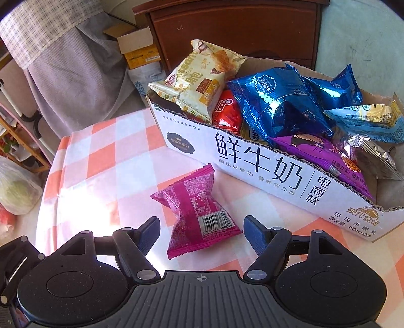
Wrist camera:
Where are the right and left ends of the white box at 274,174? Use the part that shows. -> 395,240 and 144,118
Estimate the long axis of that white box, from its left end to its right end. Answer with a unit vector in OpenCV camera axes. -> [0.82, 0.40, -0.42]
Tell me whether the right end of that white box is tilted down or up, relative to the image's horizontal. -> Down.
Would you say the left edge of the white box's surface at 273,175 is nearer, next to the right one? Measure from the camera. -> No.
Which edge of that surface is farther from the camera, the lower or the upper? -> Lower.
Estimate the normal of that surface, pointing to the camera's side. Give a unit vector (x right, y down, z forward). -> [-0.56, 0.72, -0.41]
